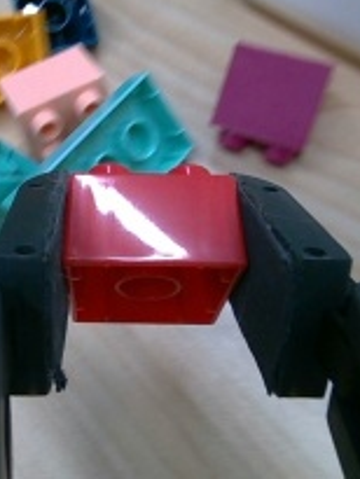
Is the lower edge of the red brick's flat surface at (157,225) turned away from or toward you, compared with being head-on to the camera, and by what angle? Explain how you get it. Normal (right, down, forward): (0.14, -0.47, -0.87)
Result: 29° toward me
